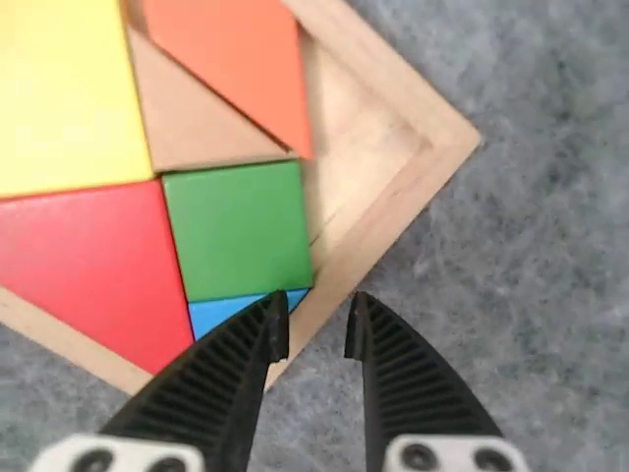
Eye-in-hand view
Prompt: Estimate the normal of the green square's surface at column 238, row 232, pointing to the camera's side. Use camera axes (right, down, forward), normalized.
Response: x=0.06, y=0.28, z=-0.96

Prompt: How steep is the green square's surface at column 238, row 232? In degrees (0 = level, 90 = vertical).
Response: 1°

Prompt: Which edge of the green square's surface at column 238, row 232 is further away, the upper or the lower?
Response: Lower

